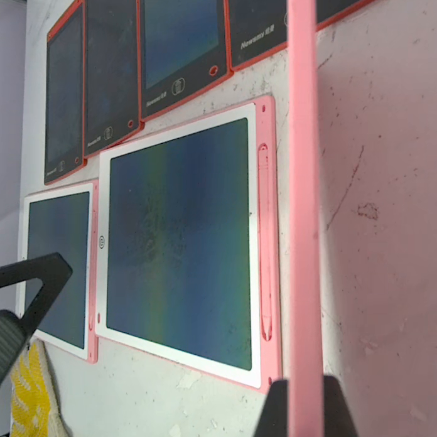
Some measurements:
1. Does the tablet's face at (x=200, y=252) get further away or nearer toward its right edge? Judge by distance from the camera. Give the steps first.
Normal (right, down, forward): (-0.80, 0.01, -0.60)
Result: nearer
